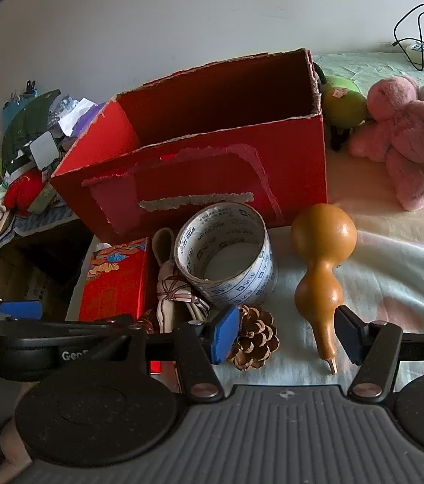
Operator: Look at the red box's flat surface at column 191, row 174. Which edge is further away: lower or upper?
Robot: The lower edge.
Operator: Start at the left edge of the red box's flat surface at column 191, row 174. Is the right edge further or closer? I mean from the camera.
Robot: Closer.
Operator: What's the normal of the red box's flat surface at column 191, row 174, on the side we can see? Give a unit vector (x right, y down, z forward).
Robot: [-0.17, 0.84, -0.52]
